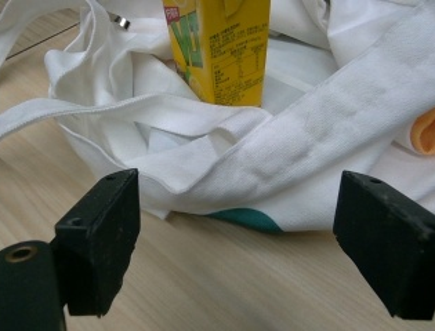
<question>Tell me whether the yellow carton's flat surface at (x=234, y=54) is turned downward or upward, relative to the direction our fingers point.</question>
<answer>Down</answer>
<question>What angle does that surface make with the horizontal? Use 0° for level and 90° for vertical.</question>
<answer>88°</answer>
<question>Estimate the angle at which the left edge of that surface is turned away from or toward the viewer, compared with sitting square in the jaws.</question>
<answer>Toward by 30°</answer>
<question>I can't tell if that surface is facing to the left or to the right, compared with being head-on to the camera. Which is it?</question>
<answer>Right</answer>
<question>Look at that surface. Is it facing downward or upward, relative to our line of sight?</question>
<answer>Down</answer>
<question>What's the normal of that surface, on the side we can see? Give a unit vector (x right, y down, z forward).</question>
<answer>[0.51, 0.67, -0.54]</answer>
